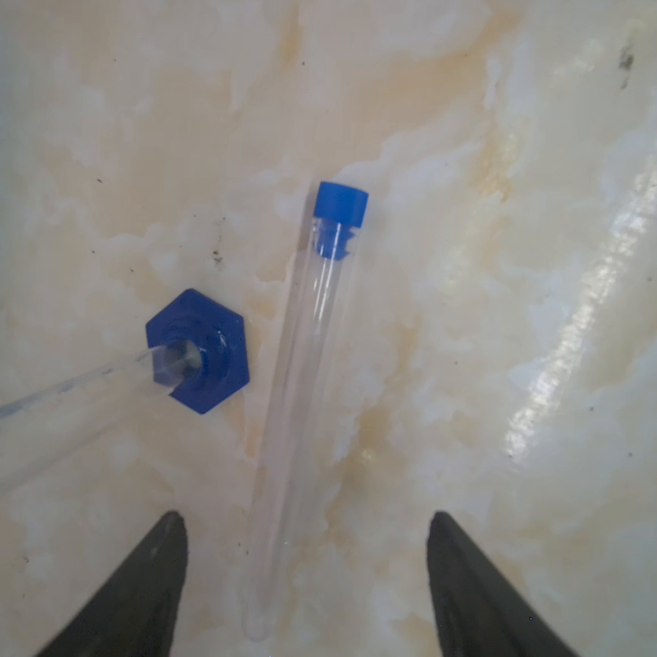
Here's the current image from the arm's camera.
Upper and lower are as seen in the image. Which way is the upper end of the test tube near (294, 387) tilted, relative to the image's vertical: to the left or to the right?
right
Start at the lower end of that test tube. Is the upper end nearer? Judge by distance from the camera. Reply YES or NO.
YES
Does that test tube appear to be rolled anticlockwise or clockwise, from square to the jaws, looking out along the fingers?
clockwise
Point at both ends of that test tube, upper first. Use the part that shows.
(333, 182) and (247, 635)
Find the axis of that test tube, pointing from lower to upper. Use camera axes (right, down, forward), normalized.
(0.20, -0.95, -0.24)
